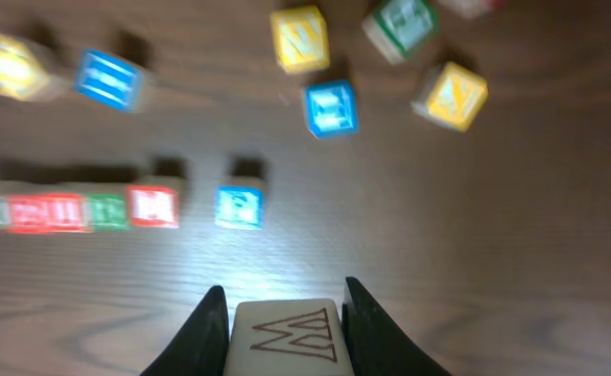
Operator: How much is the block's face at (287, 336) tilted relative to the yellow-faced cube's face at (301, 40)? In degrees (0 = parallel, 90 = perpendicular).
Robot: 88 degrees.
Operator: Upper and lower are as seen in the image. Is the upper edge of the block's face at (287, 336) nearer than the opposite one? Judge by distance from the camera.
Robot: No.
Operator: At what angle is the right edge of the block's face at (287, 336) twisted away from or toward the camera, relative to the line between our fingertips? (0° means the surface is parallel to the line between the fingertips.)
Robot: 4 degrees toward the camera.
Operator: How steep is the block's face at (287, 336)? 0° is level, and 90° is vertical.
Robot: 88 degrees.
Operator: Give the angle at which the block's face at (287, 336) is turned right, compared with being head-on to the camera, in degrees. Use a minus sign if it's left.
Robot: -4
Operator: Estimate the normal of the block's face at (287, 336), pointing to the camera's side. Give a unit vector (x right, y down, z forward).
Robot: [-0.04, -0.96, -0.29]
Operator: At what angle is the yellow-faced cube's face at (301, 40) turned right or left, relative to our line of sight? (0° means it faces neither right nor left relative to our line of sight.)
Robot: 3 degrees right.
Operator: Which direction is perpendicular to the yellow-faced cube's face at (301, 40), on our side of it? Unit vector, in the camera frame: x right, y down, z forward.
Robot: [0.07, 0.26, -0.96]
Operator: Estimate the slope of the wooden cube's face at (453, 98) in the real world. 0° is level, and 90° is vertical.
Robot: 1 degree.
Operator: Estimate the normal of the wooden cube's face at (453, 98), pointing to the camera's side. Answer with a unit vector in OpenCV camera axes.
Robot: [0.04, 0.26, -0.97]
